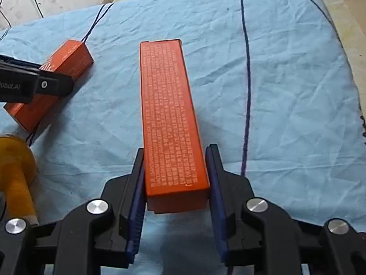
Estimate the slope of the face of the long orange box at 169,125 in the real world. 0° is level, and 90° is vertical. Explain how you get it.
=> Normal (right, down, forward): x=-0.01, y=-0.53, z=-0.85
Up: x=-0.22, y=-0.55, z=-0.80
Result: 12°
